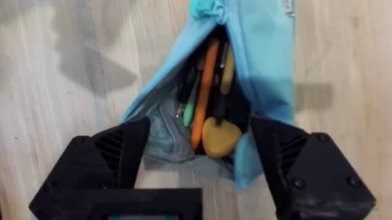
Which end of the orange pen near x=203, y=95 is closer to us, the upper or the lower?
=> Upper.
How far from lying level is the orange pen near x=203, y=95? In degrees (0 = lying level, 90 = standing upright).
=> 7°.
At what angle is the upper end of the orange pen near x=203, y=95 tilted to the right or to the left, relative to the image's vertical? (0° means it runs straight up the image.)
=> Right by 11°.
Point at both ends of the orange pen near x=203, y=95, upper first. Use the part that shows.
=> x=214, y=39 and x=193, y=149
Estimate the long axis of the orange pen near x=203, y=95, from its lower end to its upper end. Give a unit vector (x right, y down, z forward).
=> [0.17, -0.95, -0.25]
